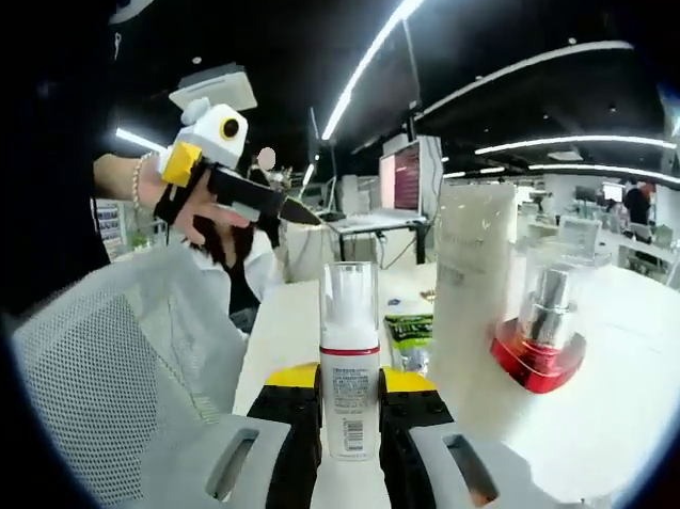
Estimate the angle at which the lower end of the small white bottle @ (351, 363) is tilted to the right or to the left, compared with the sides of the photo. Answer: 1 degree to the right
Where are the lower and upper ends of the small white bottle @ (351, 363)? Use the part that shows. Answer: (353, 460) and (349, 262)
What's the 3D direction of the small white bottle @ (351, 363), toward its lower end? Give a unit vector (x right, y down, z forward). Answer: (0.01, 1.00, -0.09)
